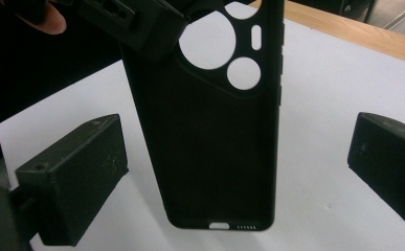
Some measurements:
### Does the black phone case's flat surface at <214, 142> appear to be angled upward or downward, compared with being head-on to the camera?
Down.

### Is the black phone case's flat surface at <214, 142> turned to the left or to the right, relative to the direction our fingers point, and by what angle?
4° left.

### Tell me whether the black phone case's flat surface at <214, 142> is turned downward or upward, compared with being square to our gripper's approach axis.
Down.

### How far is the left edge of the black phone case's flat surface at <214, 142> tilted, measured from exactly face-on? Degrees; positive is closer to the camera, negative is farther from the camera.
-6

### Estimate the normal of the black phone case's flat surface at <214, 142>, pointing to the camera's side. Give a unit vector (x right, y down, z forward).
(-0.14, 0.43, -0.89)

